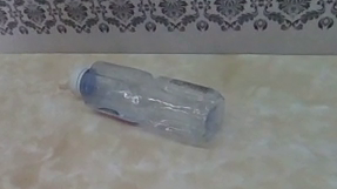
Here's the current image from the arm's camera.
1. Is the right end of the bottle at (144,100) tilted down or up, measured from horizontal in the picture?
Down
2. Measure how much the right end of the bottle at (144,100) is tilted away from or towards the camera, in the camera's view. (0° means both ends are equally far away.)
25 deg towards
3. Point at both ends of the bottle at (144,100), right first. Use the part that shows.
(220,126) and (70,76)
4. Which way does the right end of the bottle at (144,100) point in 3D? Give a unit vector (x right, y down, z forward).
x=0.87, y=0.31, z=-0.38
